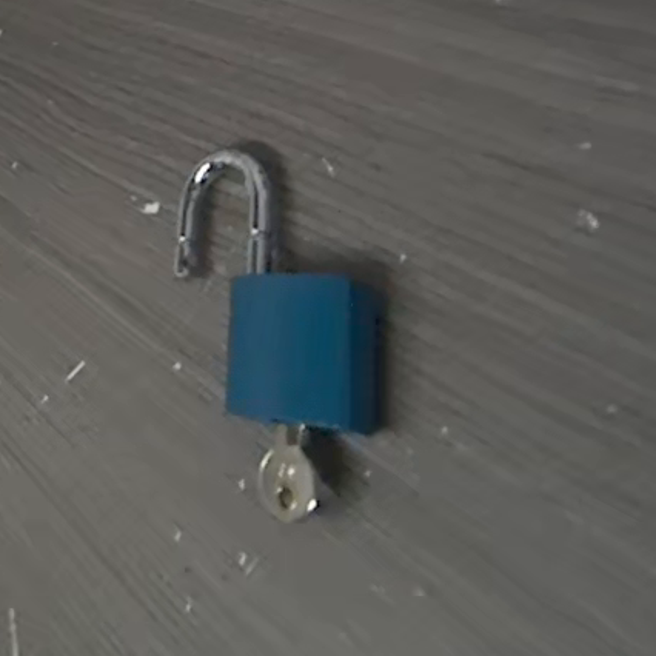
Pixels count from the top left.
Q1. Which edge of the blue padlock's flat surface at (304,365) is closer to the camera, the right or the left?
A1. right

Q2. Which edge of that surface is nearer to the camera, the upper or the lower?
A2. lower

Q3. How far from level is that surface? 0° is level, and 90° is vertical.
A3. 0°

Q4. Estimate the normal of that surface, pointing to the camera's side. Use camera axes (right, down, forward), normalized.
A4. (-0.61, -0.15, -0.78)

